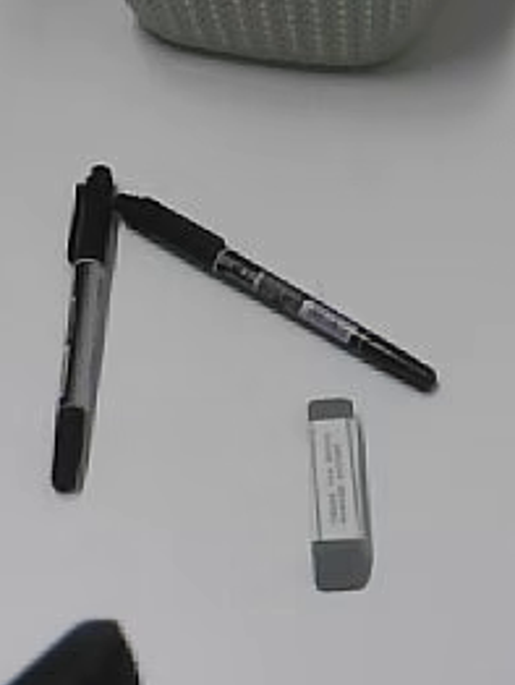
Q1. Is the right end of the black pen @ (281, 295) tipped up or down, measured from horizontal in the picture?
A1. down

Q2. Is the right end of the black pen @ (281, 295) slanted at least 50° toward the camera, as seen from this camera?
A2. no

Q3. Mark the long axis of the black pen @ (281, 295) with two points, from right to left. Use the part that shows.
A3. (436, 386) and (116, 199)

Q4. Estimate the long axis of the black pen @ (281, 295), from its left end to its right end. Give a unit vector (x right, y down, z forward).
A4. (0.75, 0.45, -0.48)

